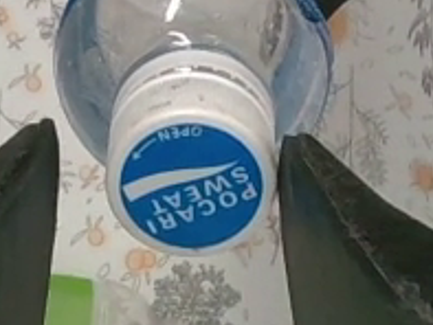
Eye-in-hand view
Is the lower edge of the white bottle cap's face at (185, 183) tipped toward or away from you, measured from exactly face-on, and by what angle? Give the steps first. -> Normal (right, down, forward): x=0.01, y=0.47, z=-0.88
Result: Away by 29°.
